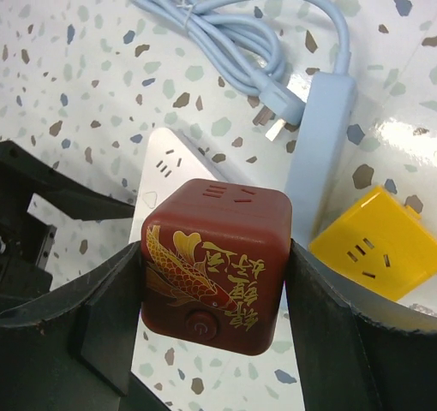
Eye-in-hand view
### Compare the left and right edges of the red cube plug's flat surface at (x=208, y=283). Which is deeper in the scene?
The left edge.

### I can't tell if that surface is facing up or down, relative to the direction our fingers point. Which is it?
Up.

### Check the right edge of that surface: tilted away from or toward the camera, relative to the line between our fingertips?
Toward the camera.

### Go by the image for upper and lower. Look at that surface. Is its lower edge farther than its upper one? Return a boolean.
True

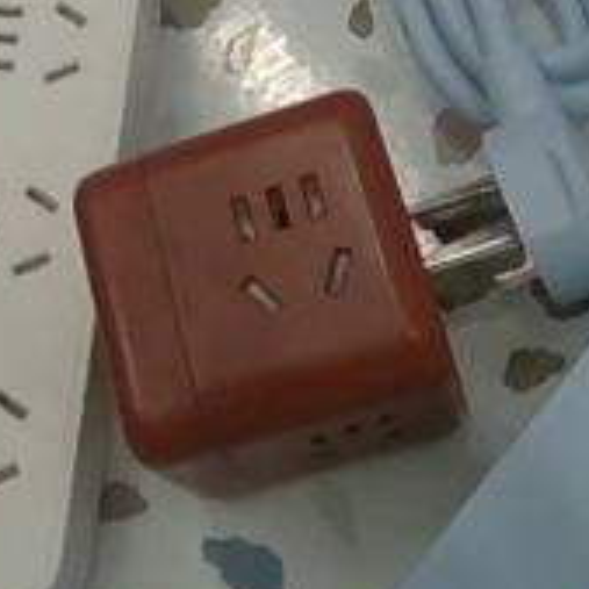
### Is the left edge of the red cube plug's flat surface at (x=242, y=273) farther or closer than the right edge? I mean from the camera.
Farther.

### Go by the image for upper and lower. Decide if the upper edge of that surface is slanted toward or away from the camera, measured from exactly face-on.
Away from the camera.

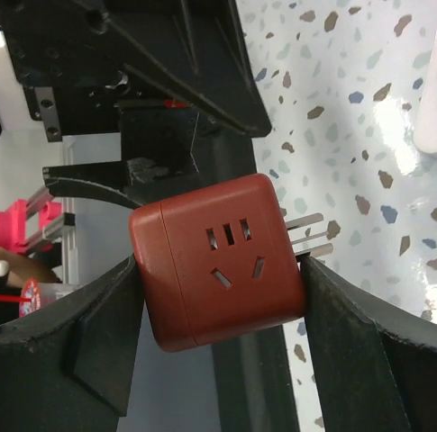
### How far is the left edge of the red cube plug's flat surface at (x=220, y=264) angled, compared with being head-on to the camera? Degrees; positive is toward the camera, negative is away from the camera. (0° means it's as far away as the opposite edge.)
-5

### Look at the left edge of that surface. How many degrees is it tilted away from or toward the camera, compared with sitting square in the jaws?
4 degrees away from the camera.

